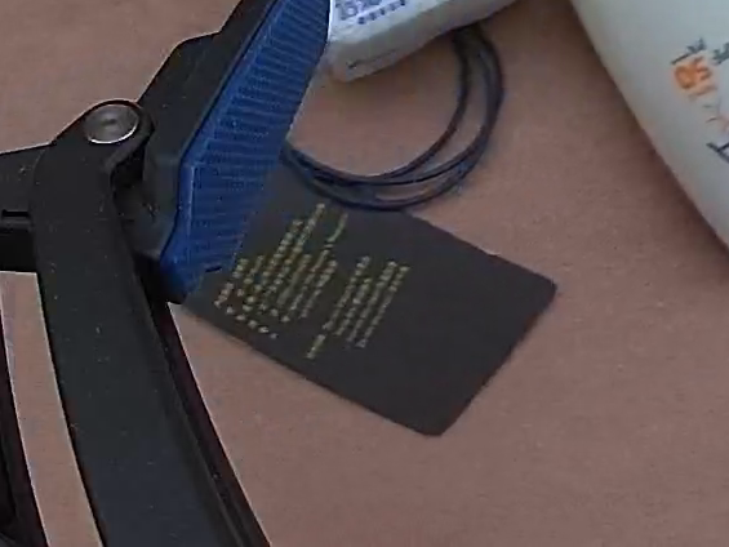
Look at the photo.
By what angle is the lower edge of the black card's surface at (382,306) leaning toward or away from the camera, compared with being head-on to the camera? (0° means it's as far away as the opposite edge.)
9 degrees away from the camera.

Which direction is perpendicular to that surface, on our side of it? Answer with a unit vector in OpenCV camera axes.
x=-0.03, y=0.12, z=-0.99

